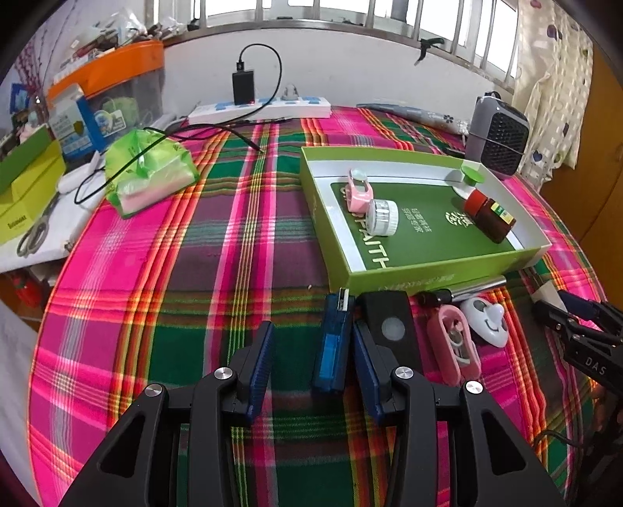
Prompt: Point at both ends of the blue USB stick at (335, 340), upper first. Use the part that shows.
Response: (343, 288) and (326, 392)

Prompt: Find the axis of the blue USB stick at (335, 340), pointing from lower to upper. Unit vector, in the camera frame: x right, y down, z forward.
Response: x=0.18, y=-0.82, z=0.54

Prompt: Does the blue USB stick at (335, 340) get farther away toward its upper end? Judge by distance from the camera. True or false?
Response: True.

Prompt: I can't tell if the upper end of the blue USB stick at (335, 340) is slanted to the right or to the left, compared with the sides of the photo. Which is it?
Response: Right.

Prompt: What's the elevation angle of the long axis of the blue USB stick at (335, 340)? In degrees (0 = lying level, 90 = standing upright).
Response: 8°.

